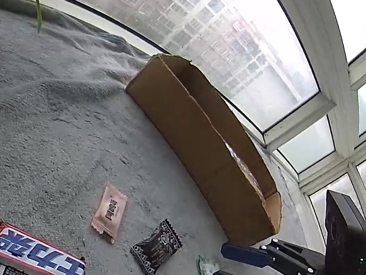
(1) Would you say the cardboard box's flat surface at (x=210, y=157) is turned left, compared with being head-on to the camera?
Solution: yes
